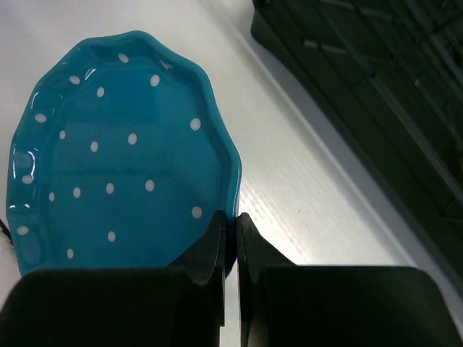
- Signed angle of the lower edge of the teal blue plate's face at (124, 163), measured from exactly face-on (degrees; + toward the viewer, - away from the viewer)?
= 6
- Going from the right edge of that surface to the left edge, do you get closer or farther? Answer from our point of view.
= farther
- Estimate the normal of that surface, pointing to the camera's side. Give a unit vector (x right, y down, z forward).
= [-0.41, -0.05, -0.91]
